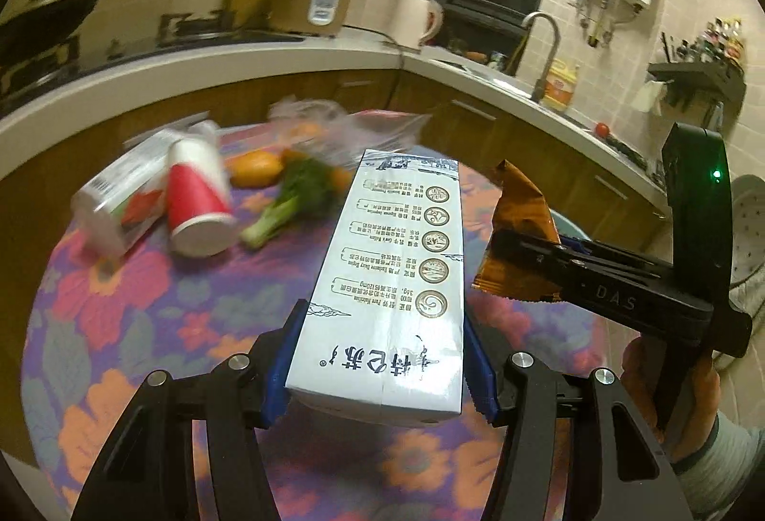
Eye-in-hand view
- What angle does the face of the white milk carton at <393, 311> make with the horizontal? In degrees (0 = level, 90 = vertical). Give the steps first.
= Normal (right, down, forward): x=0.06, y=-0.58, z=-0.81
Up: x=0.23, y=-0.66, z=-0.71
Result: 12 degrees
